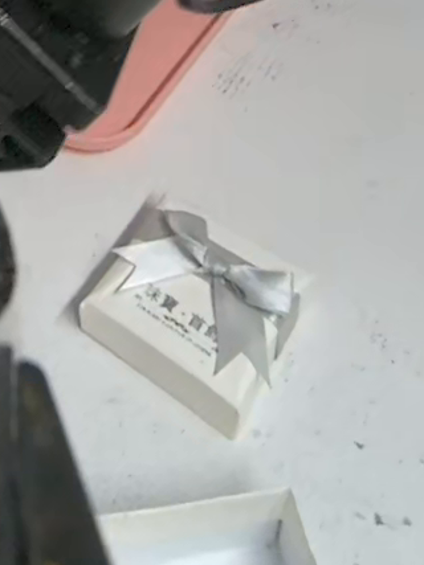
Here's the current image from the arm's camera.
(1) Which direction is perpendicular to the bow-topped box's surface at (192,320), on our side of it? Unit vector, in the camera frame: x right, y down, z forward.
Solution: x=0.05, y=-0.47, z=-0.88
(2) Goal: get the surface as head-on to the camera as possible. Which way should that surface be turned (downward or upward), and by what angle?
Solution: Turn it down by 26°.
